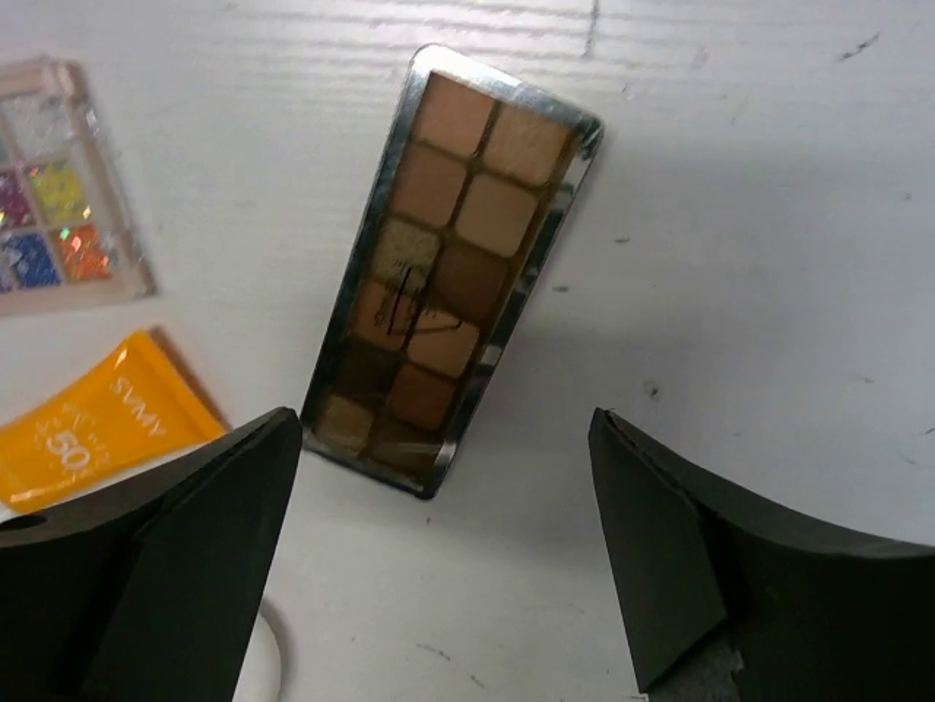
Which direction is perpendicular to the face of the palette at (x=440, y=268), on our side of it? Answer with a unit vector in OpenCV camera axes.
x=-0.15, y=0.37, z=-0.92
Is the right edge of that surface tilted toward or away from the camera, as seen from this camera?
Toward the camera
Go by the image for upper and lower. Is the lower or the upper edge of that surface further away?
The lower edge
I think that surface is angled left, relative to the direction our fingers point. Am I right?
Yep
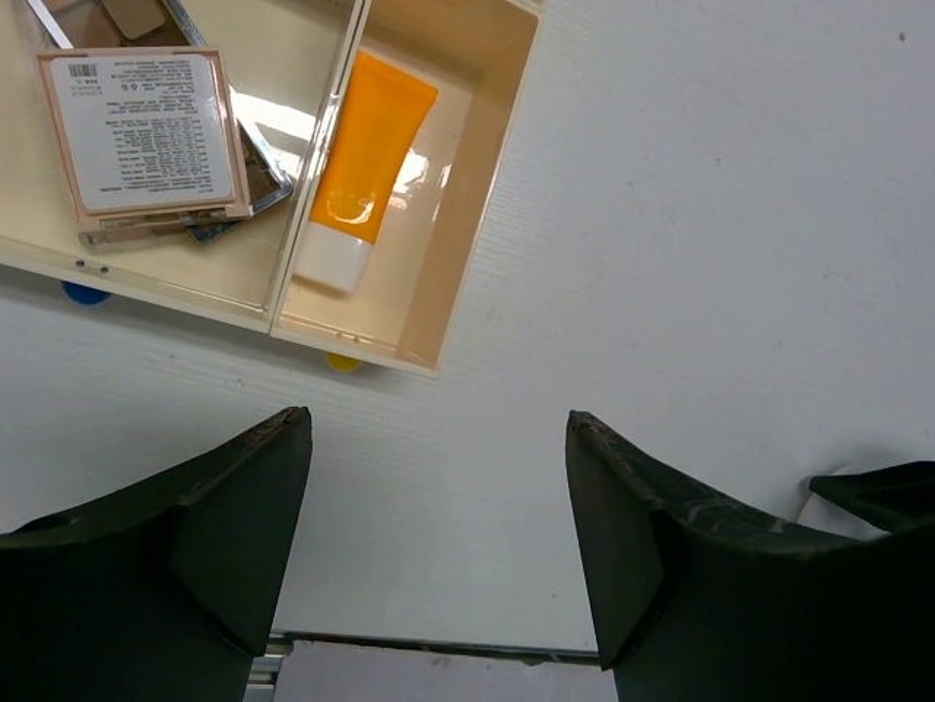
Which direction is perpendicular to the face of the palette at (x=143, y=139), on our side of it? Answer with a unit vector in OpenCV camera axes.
x=0.32, y=0.15, z=-0.94
